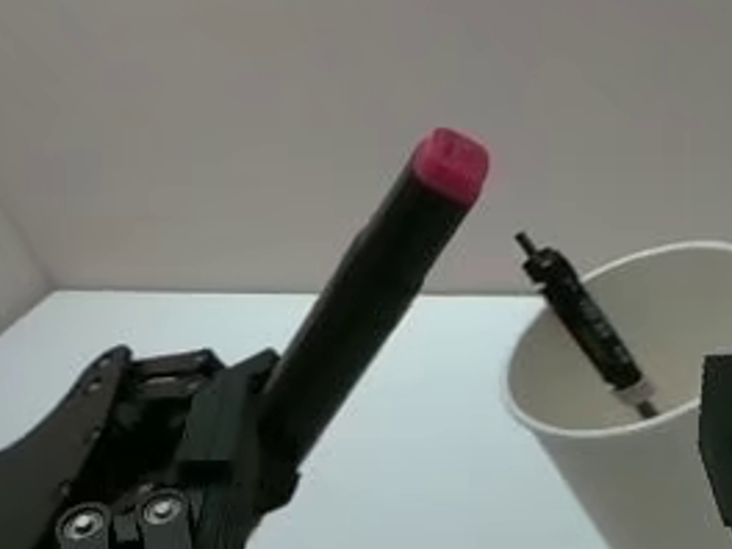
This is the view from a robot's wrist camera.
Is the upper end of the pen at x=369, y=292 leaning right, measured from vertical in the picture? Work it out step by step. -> Ends: upper x=470, y=137; lower x=262, y=456
Result: yes
